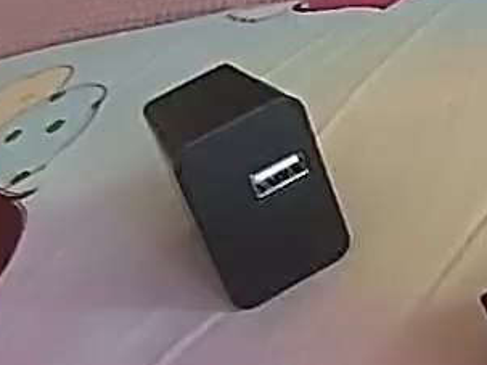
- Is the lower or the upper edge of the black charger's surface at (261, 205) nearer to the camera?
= the upper edge
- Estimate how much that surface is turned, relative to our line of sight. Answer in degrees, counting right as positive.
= 16
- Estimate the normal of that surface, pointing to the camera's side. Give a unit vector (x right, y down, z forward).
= [0.24, 0.27, -0.93]
